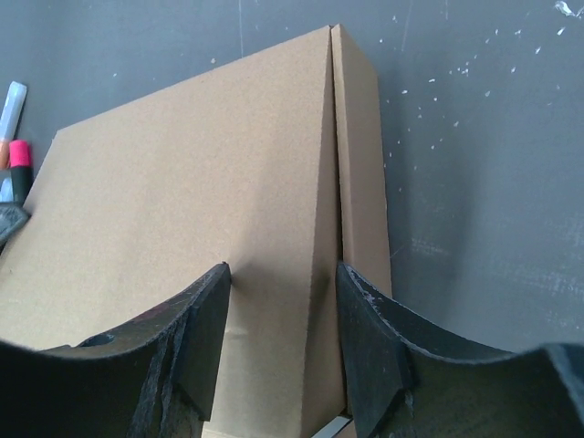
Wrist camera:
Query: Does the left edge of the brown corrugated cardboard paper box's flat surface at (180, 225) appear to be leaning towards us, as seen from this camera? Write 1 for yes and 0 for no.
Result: 0
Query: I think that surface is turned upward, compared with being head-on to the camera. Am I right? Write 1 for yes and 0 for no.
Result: 1
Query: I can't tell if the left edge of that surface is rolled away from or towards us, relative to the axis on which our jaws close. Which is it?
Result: Away
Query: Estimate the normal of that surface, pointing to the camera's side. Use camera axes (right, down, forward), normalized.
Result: [-0.48, -0.30, -0.82]
